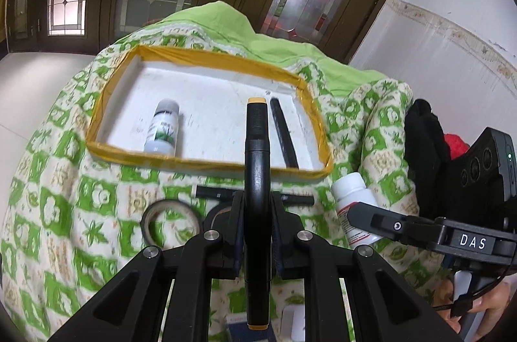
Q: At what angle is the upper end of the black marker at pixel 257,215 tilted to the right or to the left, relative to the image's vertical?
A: left by 1 degree
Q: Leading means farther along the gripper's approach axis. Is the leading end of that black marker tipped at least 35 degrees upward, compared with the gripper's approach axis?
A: yep
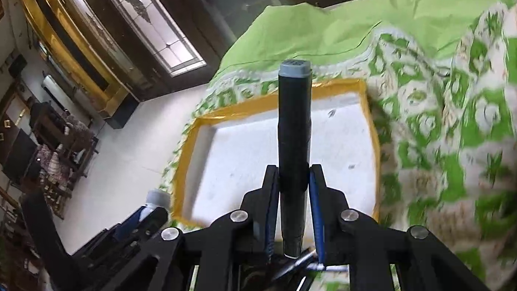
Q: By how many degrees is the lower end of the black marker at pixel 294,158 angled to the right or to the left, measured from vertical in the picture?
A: left by 2 degrees
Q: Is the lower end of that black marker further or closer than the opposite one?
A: further
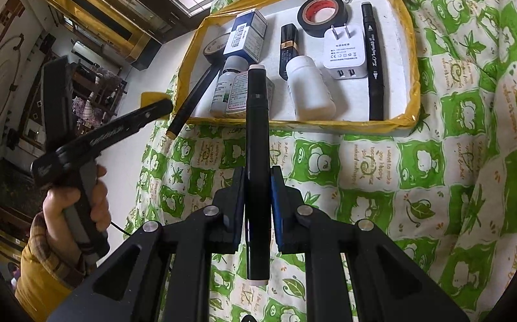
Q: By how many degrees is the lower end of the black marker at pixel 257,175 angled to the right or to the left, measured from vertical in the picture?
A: right by 1 degree
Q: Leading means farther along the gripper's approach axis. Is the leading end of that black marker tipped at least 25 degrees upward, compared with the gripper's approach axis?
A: yep
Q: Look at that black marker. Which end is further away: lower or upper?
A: upper
